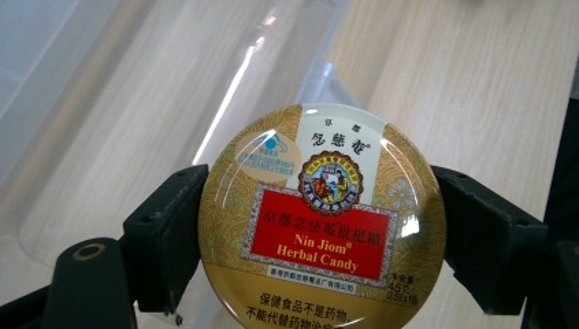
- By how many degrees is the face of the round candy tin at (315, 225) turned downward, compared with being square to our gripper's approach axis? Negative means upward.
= -23
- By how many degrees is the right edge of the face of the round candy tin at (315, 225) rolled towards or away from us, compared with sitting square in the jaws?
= 1° towards
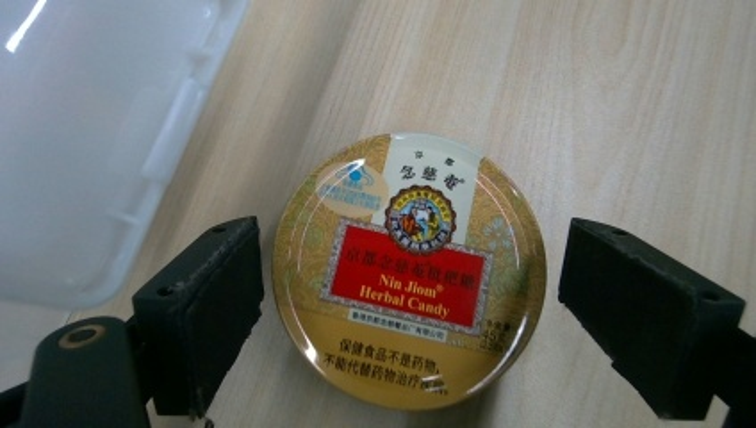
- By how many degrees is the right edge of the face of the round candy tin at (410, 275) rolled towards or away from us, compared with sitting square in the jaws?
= 2° away
